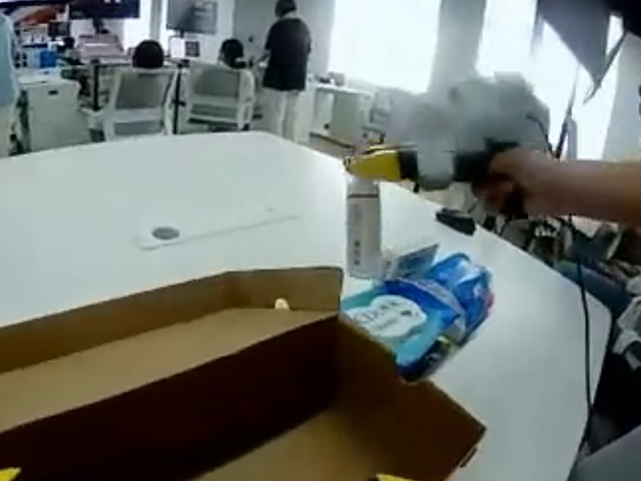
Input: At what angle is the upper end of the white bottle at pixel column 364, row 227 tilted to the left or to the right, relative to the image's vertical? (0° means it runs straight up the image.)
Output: 1° to the left.
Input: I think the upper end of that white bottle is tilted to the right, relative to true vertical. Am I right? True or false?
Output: False.
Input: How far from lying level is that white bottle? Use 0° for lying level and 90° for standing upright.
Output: 72°.
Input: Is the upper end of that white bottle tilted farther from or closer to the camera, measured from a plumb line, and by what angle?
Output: 8° farther from the camera.
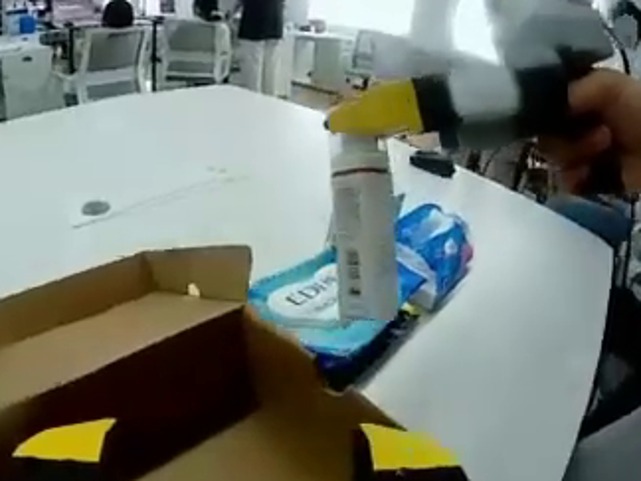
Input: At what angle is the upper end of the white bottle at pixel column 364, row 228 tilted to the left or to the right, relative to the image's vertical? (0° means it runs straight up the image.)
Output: 4° to the left.
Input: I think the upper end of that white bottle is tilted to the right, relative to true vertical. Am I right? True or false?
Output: False.
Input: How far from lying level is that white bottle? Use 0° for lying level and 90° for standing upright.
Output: 61°.
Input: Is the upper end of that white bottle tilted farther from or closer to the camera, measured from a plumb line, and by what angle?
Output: 24° farther from the camera.
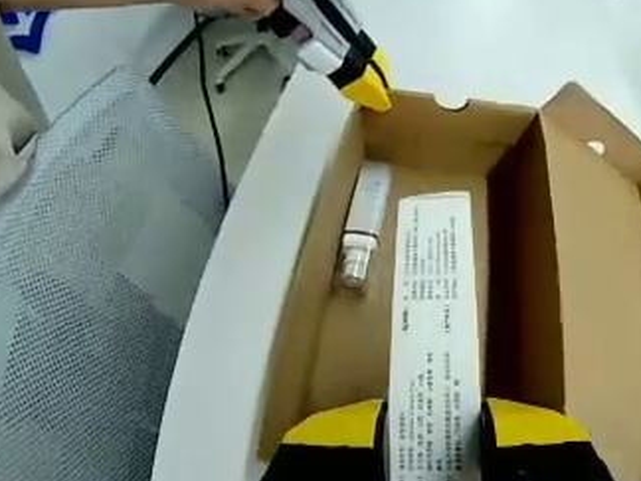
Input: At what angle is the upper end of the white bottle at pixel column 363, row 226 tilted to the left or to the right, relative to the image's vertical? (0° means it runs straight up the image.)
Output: 14° to the right.
